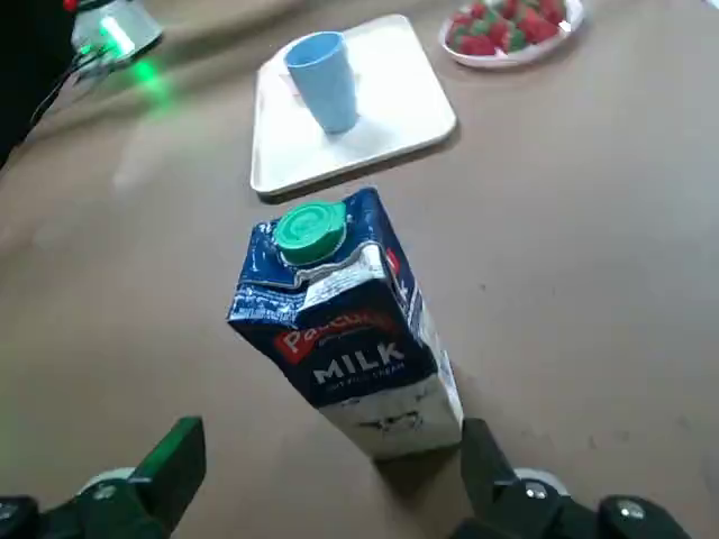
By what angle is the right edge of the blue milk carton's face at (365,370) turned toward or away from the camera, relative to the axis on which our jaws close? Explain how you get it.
Normal (right, down, forward): [0.14, 0.73, -0.67]
Line between the fingertips: [1.00, -0.01, -0.01]
Result: Away from the camera by 8°
